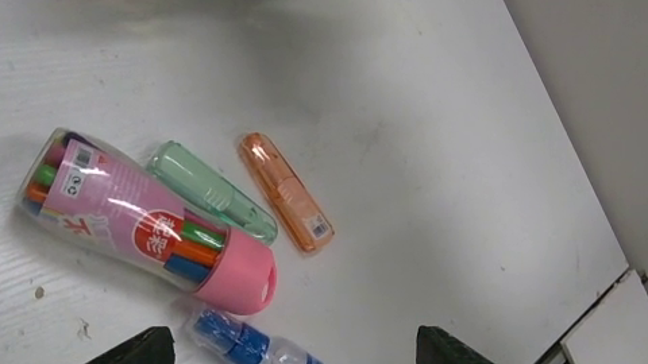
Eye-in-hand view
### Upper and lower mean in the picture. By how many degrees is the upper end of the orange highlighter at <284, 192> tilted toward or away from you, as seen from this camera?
away by 6 deg

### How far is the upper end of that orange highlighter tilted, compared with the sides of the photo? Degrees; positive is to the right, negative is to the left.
-32

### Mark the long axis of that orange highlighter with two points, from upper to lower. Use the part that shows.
<247, 134> and <320, 248>

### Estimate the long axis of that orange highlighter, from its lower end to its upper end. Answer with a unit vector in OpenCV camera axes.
(-0.53, -0.84, 0.08)

